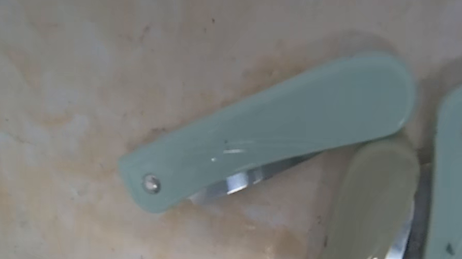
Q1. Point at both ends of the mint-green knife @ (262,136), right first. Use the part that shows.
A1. (412,73) and (128,193)

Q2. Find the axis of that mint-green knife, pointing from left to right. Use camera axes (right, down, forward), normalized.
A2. (0.88, -0.36, -0.31)

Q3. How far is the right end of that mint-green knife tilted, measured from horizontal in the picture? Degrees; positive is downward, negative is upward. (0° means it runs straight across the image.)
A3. -23

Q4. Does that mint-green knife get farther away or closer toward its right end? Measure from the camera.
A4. Closer.

